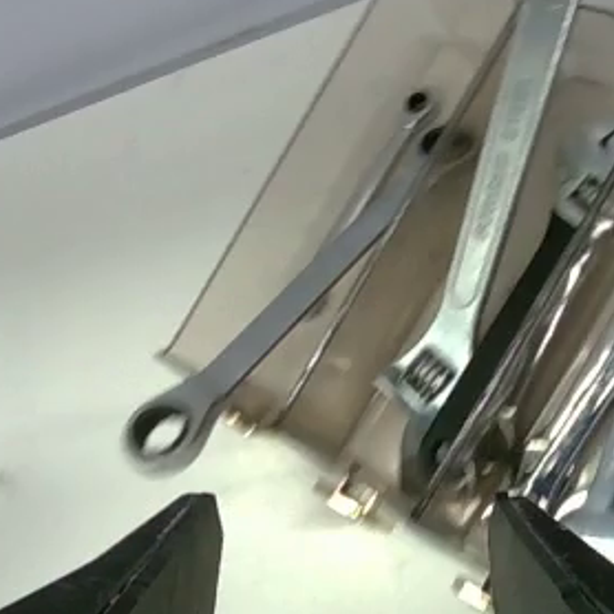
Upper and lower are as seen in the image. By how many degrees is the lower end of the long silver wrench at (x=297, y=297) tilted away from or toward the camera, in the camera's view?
toward the camera by 21 degrees
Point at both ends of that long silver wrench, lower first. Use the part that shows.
(x=138, y=465) and (x=459, y=127)
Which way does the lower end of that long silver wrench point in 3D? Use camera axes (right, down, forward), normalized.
x=-0.65, y=0.68, z=-0.34
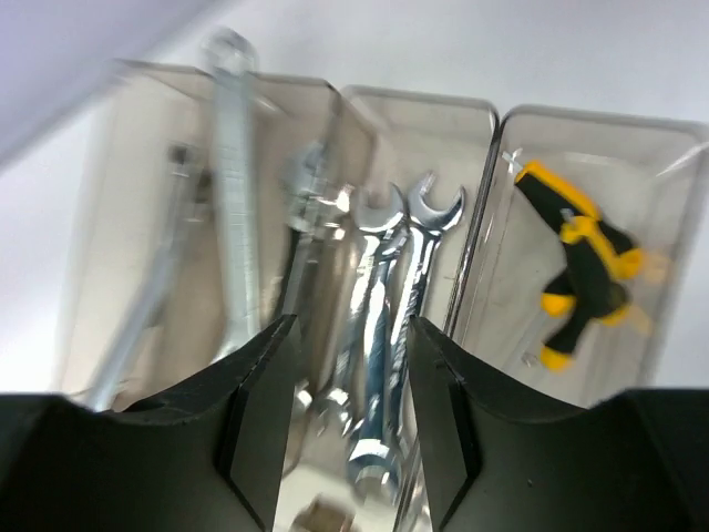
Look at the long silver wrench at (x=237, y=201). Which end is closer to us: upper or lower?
the upper end
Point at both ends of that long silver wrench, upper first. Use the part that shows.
(x=230, y=29) and (x=244, y=358)
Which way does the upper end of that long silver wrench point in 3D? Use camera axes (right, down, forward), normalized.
x=0.03, y=-0.95, z=-0.30
